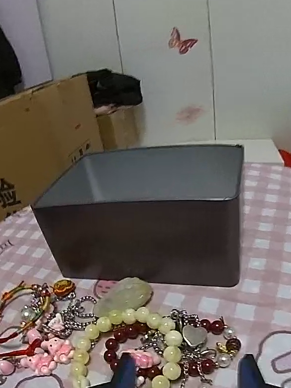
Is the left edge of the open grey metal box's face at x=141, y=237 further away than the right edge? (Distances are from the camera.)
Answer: yes
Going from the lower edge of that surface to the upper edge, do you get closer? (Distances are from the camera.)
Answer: yes
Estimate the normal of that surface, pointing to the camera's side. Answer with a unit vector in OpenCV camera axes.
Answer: [-0.28, 0.48, -0.83]
